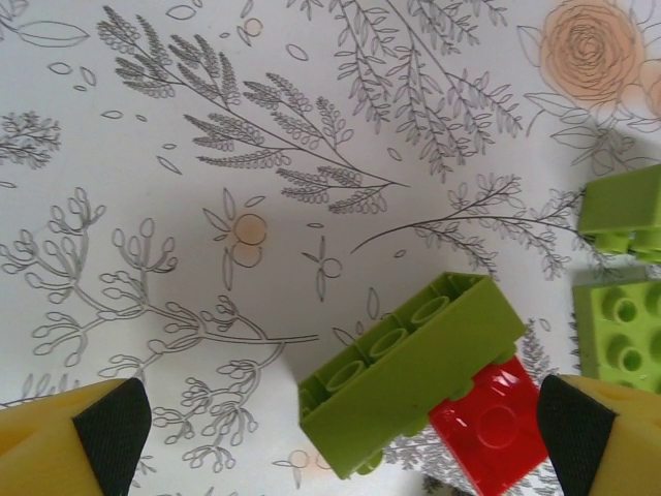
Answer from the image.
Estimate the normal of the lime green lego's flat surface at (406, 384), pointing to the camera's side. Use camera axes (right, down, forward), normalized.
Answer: (0.06, 0.03, -1.00)
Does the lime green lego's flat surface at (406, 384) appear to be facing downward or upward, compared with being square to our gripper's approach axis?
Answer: Upward
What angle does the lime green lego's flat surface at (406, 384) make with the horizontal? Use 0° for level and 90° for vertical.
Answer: 4°
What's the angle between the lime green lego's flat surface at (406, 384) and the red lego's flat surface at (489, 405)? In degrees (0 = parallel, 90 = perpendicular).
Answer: 2°
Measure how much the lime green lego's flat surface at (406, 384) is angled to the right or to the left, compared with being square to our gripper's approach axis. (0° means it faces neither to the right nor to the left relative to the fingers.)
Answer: 5° to the right
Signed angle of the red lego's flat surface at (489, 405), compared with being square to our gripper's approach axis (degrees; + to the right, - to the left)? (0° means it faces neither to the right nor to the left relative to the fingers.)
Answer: 7
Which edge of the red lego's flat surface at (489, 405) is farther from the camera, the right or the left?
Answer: The right edge
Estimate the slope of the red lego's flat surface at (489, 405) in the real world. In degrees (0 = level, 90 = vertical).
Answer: 4°
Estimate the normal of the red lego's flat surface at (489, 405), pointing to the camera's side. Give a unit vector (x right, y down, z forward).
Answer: (0.09, 0.04, -1.00)
